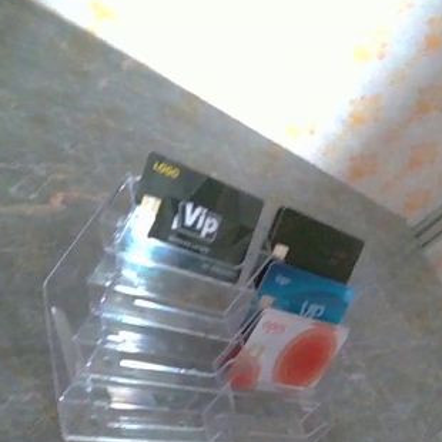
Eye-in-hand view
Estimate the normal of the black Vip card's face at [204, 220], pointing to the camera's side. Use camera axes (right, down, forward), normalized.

x=0.59, y=0.11, z=-0.80

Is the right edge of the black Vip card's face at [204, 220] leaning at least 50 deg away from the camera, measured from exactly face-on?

No.

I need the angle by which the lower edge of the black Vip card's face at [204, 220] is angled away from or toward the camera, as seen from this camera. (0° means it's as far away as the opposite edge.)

7 deg away from the camera.

